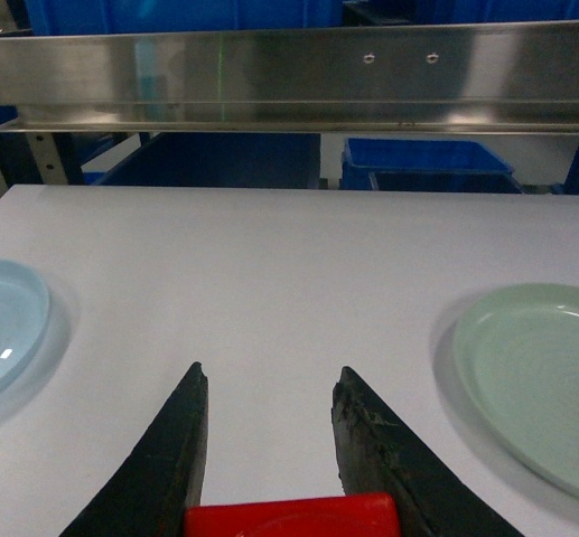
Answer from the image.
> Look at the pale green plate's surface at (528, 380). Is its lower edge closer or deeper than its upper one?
closer
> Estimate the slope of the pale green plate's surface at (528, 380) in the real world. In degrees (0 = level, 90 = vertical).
1°
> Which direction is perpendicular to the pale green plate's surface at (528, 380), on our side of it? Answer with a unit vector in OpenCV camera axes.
[0.01, -0.78, -0.63]
